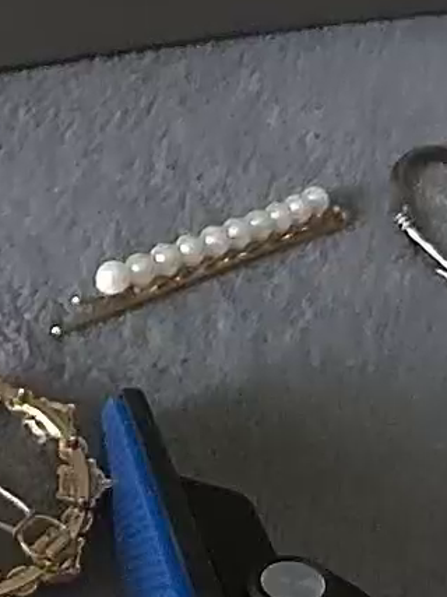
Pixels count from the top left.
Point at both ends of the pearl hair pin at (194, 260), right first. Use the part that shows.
(341, 199) and (45, 318)
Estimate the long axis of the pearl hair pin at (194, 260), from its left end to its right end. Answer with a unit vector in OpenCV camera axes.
x=0.77, y=-0.33, z=0.55
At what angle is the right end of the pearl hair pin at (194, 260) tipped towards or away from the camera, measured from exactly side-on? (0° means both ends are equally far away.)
Away by 34 degrees.
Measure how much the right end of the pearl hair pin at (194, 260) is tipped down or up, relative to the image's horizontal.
Up by 22 degrees.
